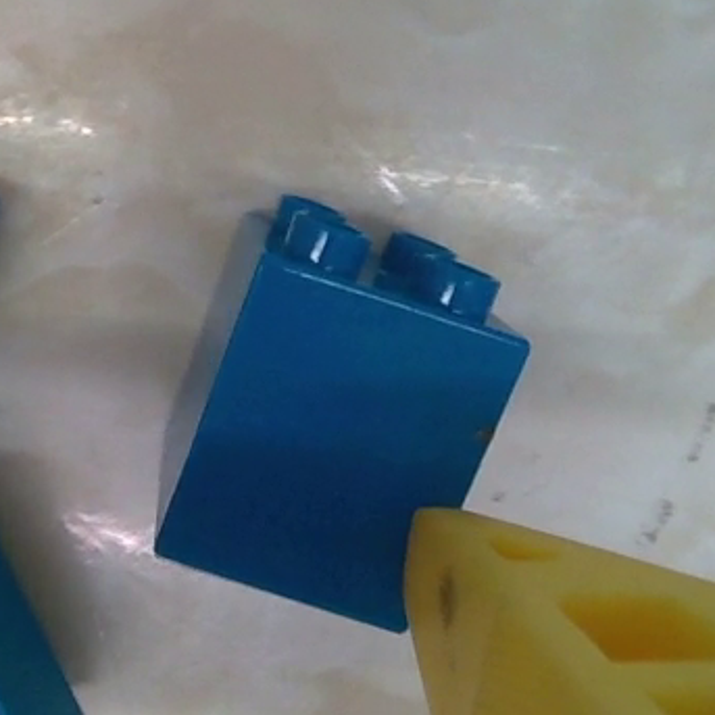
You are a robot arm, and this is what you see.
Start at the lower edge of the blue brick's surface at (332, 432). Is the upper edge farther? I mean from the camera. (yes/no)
no

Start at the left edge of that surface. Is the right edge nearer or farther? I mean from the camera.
farther

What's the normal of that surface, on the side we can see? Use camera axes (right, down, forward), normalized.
(0.19, 0.29, -0.94)

